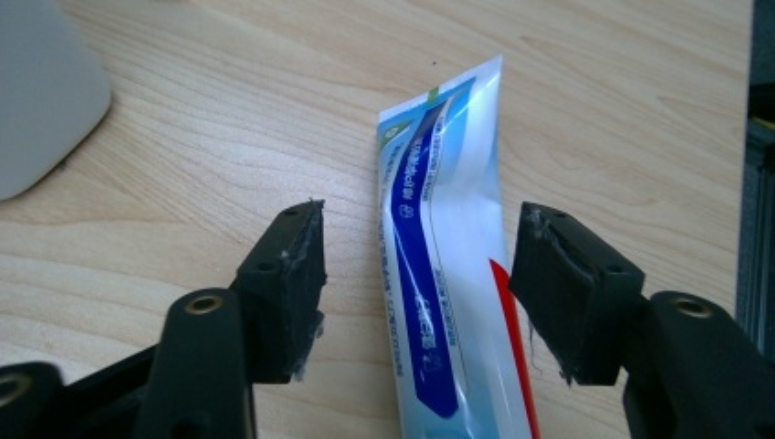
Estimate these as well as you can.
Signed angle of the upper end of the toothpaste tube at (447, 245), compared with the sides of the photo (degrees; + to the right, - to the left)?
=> -5
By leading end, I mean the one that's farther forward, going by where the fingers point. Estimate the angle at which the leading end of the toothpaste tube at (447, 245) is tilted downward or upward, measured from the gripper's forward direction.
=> 49 degrees up.
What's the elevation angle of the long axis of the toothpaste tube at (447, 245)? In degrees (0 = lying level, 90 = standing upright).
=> 3 degrees.
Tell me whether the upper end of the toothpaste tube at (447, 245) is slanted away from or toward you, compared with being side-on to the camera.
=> Away.
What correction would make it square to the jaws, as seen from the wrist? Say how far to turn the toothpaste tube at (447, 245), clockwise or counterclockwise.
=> Turn it 2 degrees CW.
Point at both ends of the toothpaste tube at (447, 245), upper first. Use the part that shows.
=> (431, 66) and (464, 438)
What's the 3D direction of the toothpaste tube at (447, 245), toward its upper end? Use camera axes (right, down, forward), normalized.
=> (-0.02, -0.92, 0.40)
